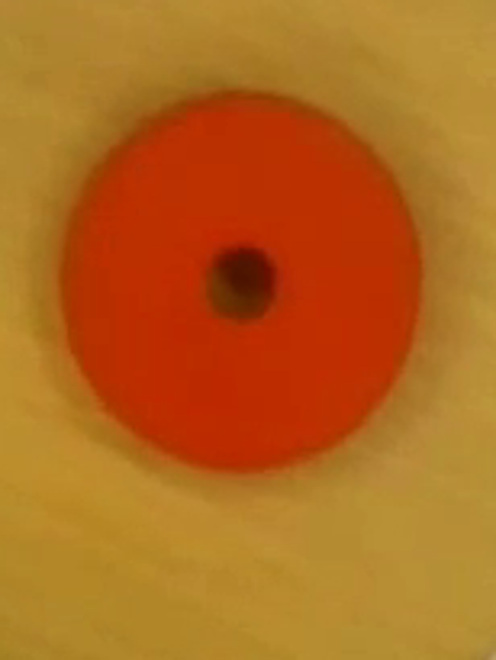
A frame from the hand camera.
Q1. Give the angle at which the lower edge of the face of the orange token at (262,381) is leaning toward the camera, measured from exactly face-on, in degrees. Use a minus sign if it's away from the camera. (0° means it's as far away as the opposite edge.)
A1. -5

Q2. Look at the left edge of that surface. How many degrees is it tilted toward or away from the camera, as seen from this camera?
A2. toward by 2°

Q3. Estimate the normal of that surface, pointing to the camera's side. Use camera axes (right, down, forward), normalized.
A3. x=0.03, y=0.06, z=-1.00

